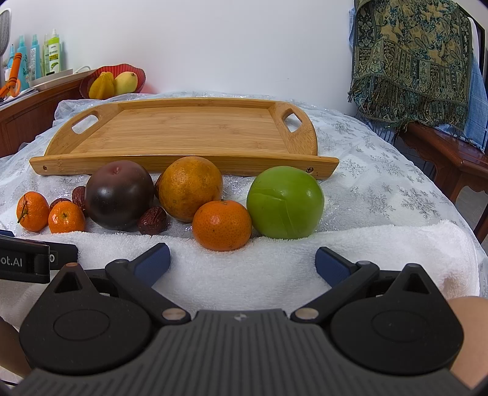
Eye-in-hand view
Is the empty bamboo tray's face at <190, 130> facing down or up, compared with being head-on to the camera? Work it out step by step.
Normal (right, down, forward): x=0.07, y=-0.79, z=-0.61
Result: up
